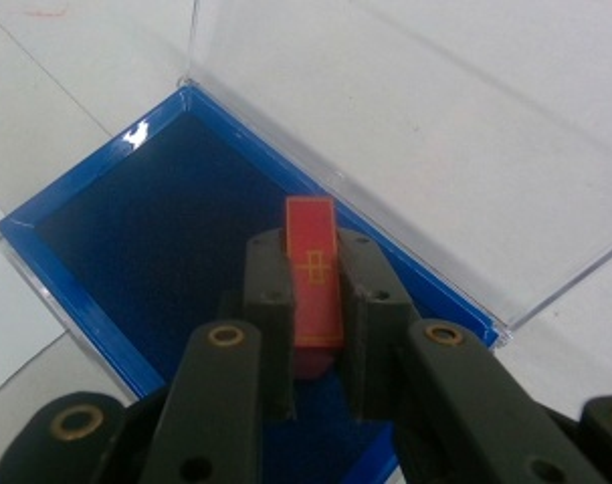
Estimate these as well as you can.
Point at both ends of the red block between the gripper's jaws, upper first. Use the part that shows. column 307, row 195 and column 323, row 377
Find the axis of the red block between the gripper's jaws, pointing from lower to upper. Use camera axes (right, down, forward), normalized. x=-0.07, y=-0.90, z=0.42
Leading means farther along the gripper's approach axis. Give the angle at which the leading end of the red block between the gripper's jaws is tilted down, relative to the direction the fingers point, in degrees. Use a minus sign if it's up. -47
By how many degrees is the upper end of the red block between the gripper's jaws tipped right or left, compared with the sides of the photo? Left by 5°
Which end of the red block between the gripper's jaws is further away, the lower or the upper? Upper
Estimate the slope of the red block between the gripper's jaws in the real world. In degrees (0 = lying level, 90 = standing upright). 1°
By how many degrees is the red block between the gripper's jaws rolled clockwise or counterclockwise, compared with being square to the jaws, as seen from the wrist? Counterclockwise by 3°
